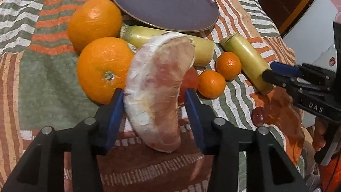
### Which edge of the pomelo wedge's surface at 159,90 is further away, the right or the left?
Right.

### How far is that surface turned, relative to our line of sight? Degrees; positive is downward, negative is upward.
17

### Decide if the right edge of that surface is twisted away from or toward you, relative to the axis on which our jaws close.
Away.

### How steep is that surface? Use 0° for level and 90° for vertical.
37°.

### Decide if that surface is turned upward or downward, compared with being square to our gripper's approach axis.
Up.

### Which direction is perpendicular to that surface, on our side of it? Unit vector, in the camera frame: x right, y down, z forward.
x=0.51, y=0.28, z=-0.81

